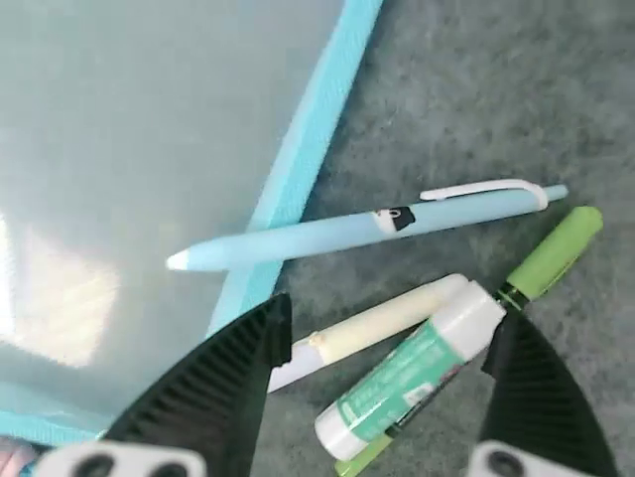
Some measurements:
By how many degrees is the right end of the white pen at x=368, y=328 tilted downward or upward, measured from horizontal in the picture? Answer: 26 deg upward
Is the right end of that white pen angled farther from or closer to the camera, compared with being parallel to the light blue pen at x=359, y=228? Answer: closer to the camera
